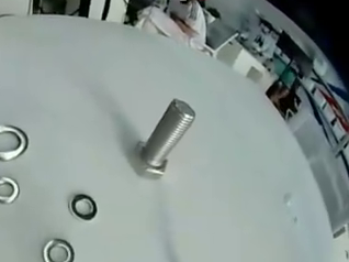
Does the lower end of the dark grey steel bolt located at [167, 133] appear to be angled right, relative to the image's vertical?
No.

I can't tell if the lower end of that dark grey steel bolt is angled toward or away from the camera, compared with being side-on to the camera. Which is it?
Away from the camera.

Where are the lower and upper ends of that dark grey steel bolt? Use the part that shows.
[146, 164] and [186, 103]

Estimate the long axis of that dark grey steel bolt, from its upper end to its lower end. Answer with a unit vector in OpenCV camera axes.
x=-0.53, y=0.70, z=0.48

